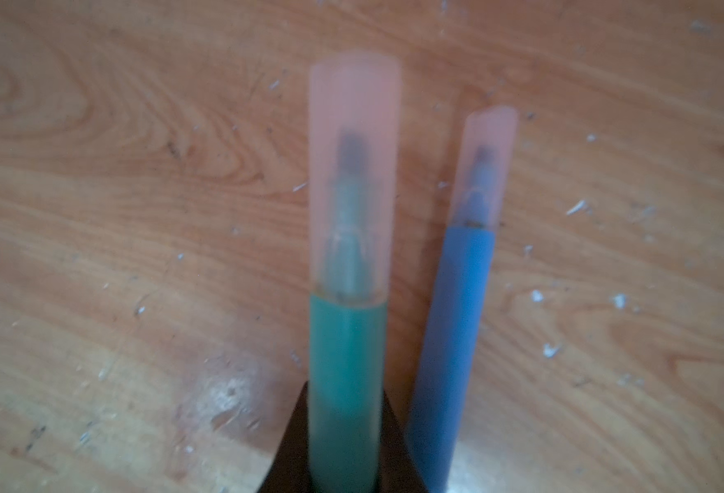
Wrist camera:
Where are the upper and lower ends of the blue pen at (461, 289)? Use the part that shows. (496, 106) and (422, 487)
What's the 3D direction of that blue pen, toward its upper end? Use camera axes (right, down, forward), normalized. (0.23, -0.97, 0.06)
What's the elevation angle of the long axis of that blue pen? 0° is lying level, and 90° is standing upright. 4°
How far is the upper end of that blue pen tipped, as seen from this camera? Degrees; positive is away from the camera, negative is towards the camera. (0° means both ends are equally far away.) 1
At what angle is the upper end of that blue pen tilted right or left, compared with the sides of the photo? 11° right
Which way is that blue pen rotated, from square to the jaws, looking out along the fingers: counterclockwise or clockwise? clockwise
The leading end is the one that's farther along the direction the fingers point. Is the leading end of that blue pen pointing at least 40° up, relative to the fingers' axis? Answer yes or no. yes
